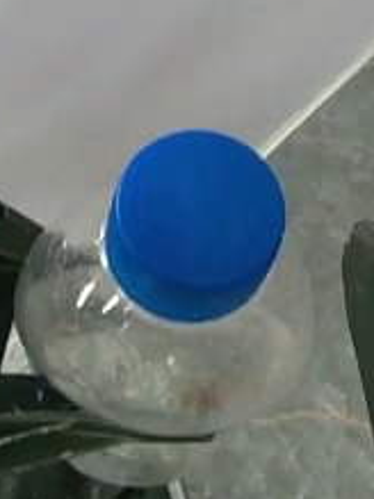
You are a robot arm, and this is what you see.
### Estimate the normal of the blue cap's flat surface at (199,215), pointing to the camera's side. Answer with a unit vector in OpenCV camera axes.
x=0.05, y=-0.28, z=-0.96

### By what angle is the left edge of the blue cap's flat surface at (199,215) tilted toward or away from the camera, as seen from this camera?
Toward the camera by 4 degrees.

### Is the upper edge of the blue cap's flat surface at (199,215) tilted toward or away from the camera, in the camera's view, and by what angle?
Away from the camera by 18 degrees.

